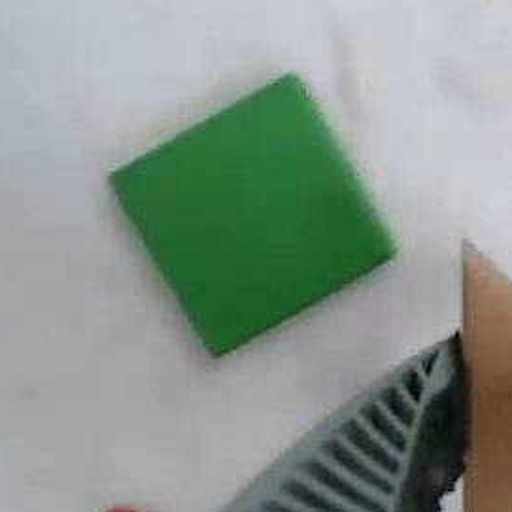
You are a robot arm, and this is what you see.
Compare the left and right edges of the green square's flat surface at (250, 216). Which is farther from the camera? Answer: Left
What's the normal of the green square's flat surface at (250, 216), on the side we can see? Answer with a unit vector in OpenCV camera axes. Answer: [-0.26, 0.14, -0.96]
